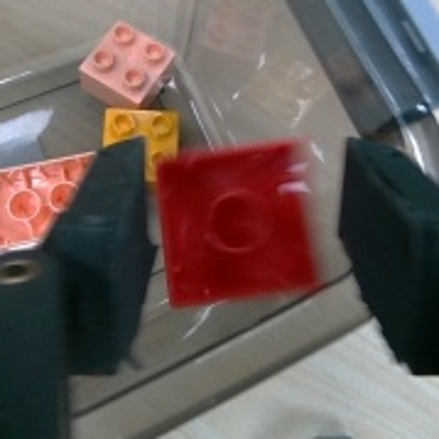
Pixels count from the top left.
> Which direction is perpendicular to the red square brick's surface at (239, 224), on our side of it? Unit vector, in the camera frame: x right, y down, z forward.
[0.00, -0.03, -1.00]
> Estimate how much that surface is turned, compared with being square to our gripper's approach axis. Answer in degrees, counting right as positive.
-2
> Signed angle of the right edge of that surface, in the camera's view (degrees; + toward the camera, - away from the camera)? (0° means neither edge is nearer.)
-2
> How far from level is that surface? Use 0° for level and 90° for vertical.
10 deg
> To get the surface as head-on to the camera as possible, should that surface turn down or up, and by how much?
turn it 1 deg down
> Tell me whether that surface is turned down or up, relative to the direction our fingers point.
up
